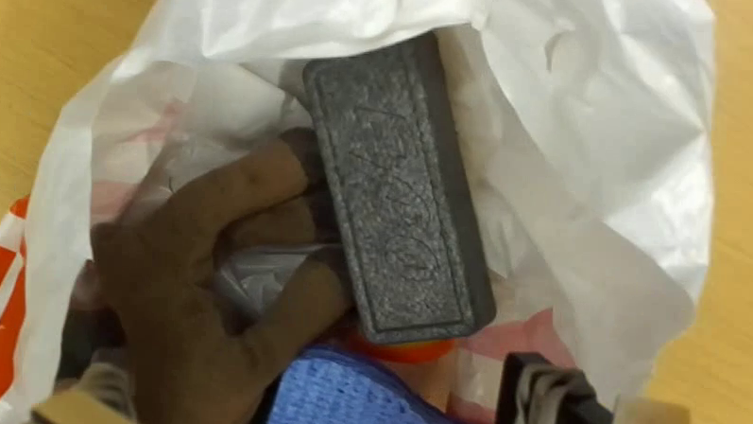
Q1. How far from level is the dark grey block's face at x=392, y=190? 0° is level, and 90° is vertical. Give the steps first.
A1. Normal (right, down, forward): (-0.13, 0.31, -0.94)
Up: (0.14, 0.38, -0.91)
Result: 17°.

